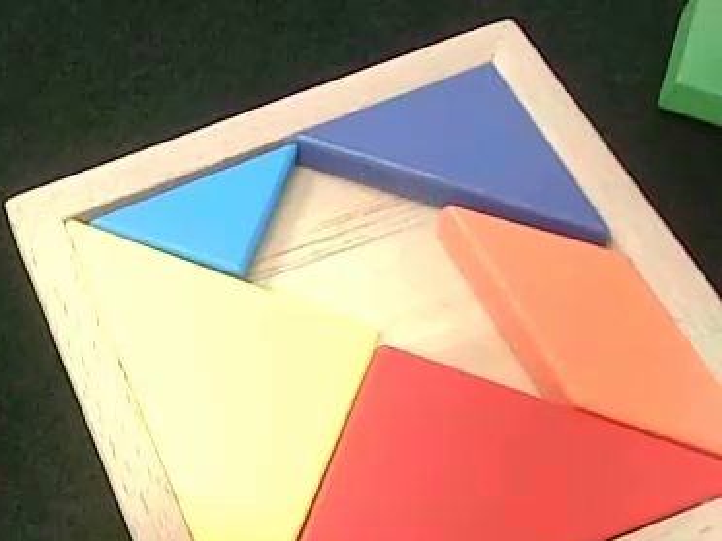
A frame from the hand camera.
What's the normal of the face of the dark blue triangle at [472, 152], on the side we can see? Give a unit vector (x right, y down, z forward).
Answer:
(0.20, -0.55, -0.81)
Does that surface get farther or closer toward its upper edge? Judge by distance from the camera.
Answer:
Farther.
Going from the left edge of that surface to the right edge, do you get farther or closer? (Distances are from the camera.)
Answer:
Farther.
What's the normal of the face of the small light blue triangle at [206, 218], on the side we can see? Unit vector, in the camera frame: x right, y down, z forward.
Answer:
(0.20, -0.52, -0.83)
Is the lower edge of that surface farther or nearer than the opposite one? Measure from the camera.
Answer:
Nearer.
